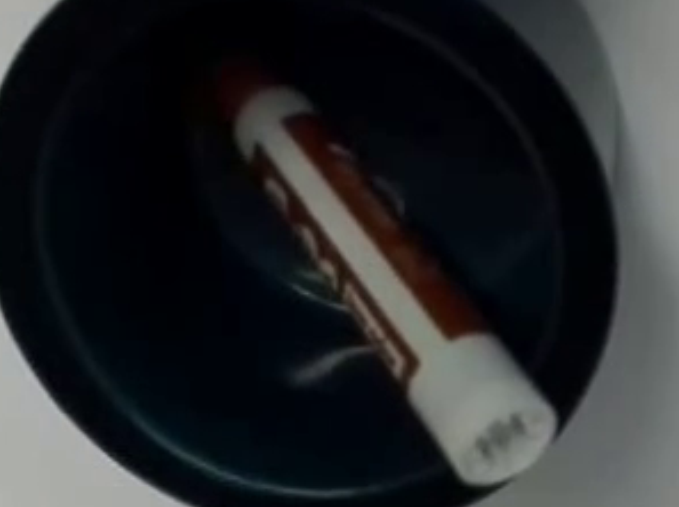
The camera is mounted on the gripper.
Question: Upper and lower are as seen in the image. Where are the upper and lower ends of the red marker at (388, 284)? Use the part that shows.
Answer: (248, 86) and (522, 472)

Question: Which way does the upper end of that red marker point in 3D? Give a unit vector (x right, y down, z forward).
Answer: x=-0.43, y=-0.62, z=0.66

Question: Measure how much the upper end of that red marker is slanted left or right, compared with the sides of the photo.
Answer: 35 degrees left

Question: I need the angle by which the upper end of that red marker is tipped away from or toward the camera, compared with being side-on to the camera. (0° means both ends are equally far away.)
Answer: 41 degrees away

